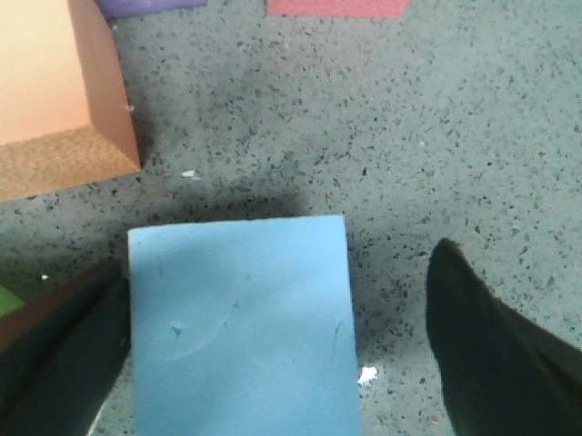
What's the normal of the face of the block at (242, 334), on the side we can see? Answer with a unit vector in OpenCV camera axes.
(0.09, -0.14, -0.99)

